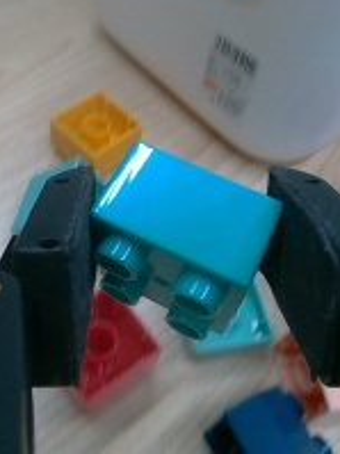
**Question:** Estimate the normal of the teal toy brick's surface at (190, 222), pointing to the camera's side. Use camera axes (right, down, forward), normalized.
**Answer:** (0.10, -0.46, -0.88)

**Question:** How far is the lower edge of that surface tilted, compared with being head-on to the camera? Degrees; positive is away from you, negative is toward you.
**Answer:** -28

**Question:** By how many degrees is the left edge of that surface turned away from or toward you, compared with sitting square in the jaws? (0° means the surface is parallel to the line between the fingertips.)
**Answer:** Toward by 2°

